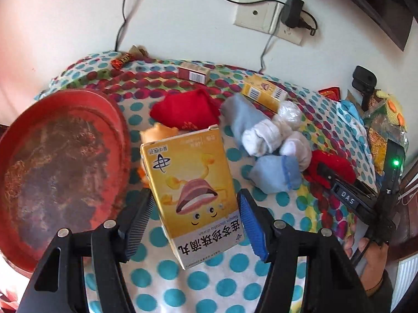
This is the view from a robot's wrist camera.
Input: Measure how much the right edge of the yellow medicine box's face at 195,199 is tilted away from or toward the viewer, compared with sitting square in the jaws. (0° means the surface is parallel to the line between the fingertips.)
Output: Away from the viewer by 18 degrees.
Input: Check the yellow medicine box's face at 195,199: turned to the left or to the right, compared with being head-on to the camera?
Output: To the right.
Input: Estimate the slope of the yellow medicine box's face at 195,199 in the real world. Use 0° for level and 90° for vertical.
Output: 30 degrees.
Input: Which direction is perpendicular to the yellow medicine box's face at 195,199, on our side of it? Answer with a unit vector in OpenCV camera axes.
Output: (0.40, -0.06, -0.91)
